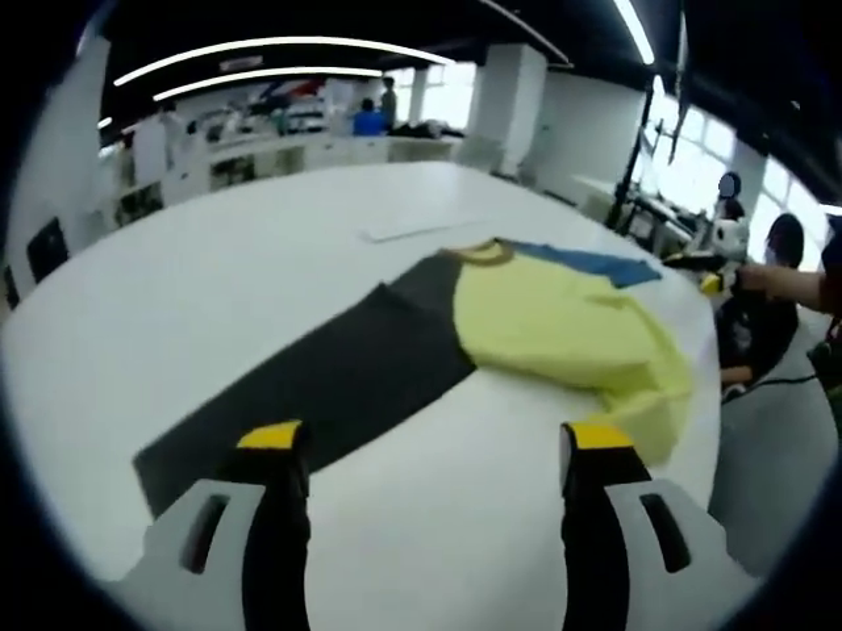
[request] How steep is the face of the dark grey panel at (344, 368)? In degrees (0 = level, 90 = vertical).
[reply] 0 deg
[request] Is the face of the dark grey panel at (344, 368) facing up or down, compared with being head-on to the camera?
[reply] up
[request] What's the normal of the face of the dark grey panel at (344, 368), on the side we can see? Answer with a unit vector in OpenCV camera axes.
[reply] [0.10, -0.76, -0.65]
